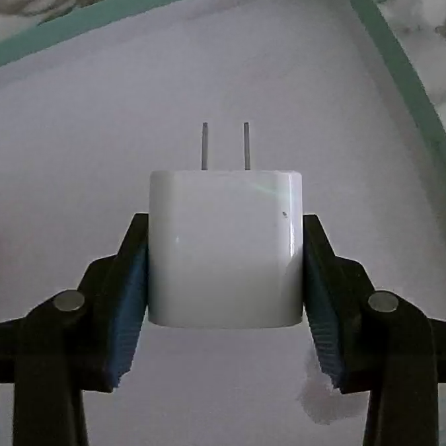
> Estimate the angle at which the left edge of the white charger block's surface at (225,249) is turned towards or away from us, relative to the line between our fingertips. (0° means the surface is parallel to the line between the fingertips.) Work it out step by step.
Normal (right, down, forward): [0.00, 0.00, -1.00]
Line between the fingertips: [1.00, 0.00, 0.01]
Result: Away from us by 1°
